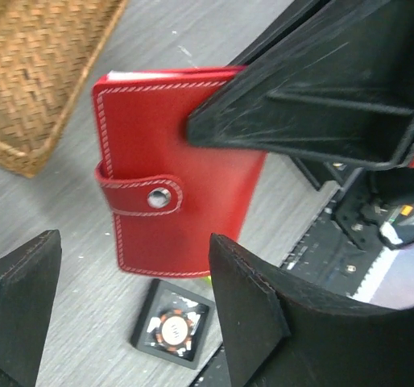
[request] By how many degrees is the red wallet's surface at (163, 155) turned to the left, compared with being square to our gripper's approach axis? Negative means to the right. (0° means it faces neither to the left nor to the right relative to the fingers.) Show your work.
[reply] Normal (right, down, forward): [0.08, 0.57, -0.82]
Fingers: [-0.13, -0.76, 0.63]
Result: 5
